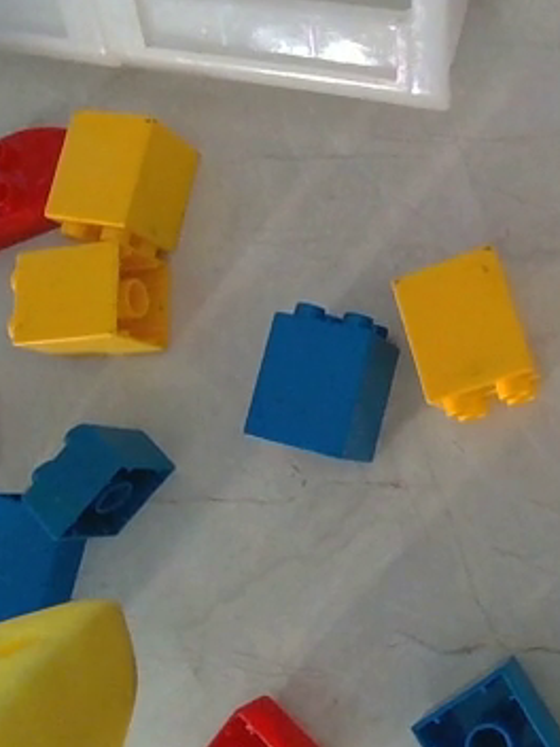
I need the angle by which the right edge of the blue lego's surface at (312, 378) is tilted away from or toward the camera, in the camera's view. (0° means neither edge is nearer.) 21 degrees toward
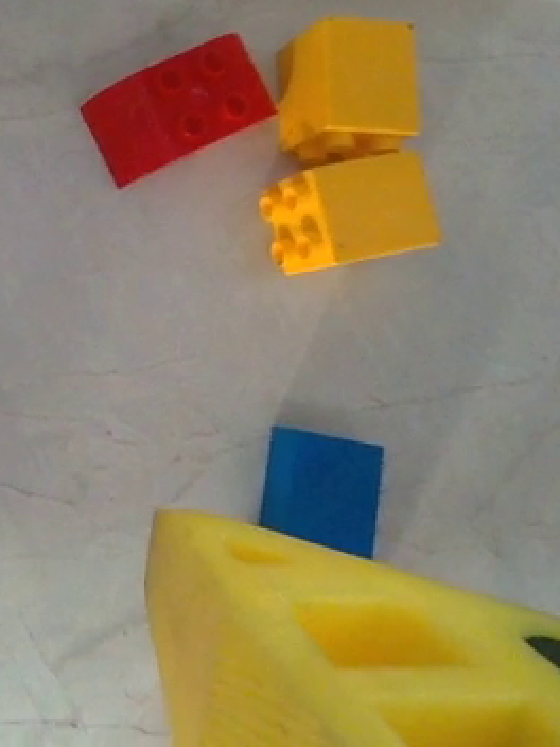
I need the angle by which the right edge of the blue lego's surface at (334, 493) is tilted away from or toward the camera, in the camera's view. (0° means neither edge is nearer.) 30 degrees away
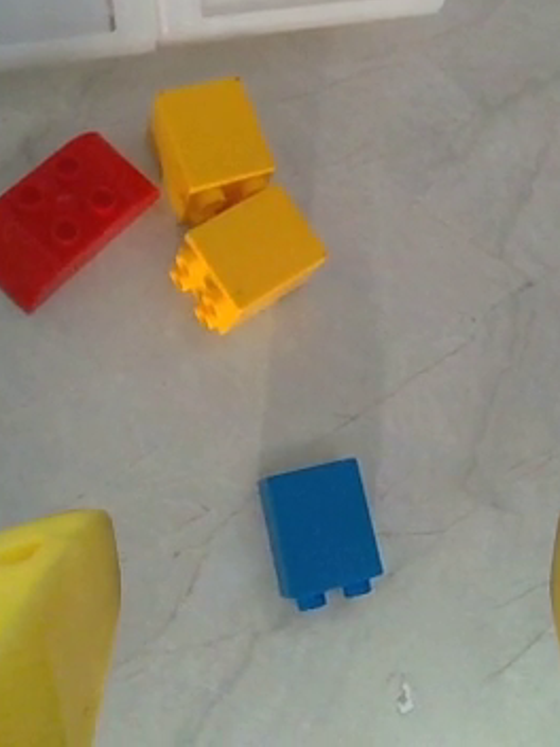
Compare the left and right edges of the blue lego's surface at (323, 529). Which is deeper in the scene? right
